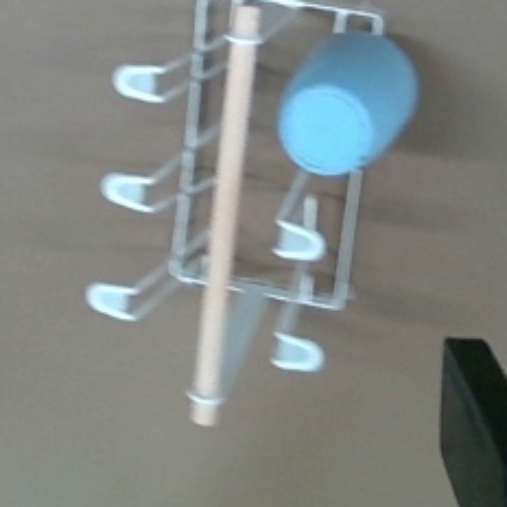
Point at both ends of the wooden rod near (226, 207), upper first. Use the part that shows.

(247, 4) and (203, 425)

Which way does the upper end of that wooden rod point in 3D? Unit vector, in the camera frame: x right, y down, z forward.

(0.11, -0.91, -0.39)

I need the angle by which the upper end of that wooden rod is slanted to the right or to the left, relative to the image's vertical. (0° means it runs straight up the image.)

right by 6°

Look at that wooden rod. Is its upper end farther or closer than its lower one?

closer

